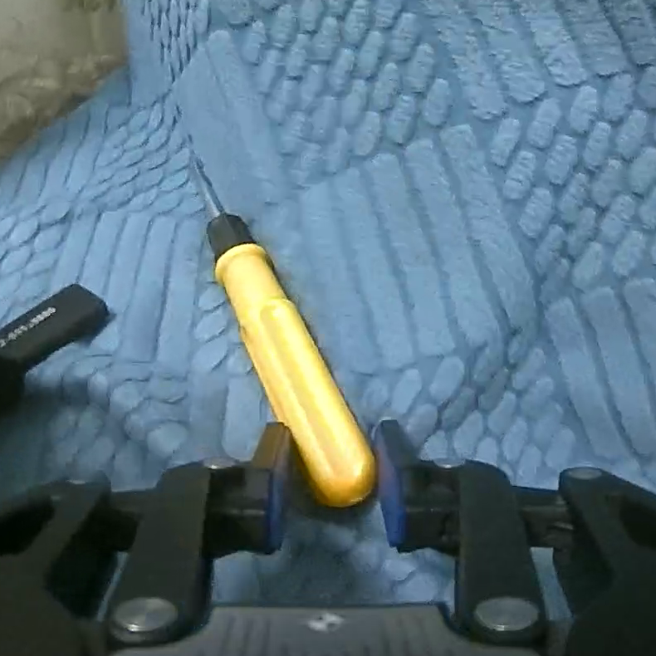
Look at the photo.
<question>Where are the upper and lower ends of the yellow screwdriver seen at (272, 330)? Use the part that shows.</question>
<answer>(191, 156) and (357, 502)</answer>
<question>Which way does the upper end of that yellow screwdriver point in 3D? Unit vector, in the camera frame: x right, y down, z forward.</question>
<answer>x=-0.38, y=-0.66, z=0.65</answer>
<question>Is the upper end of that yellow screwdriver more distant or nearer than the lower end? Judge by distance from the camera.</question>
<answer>More distant</answer>
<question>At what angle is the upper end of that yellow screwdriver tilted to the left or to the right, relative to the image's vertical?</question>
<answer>26° left</answer>
